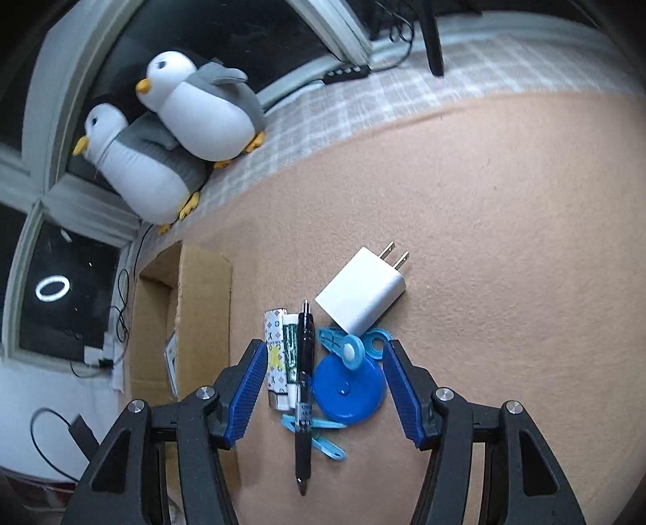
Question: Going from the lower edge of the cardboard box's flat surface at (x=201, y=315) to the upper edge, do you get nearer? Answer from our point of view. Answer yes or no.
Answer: no

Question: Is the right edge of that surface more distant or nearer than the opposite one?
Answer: more distant

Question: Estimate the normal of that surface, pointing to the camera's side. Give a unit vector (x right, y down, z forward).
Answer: [0.90, -0.22, -0.37]

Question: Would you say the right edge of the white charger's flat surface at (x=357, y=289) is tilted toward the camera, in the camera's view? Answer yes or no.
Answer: yes

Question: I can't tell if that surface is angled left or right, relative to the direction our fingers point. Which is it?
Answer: left

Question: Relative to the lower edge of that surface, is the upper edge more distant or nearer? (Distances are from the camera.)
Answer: more distant

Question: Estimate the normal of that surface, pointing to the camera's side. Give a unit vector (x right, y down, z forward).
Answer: [-0.42, -0.42, -0.81]

